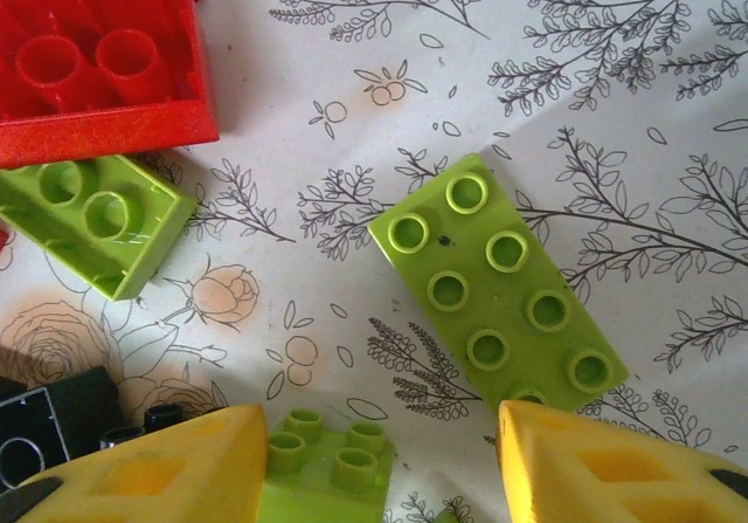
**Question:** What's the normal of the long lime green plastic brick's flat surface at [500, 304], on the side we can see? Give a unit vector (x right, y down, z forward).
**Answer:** x=-0.13, y=-0.02, z=-0.99

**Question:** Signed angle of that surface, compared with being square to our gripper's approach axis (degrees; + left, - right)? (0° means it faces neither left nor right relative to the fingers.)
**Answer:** 8

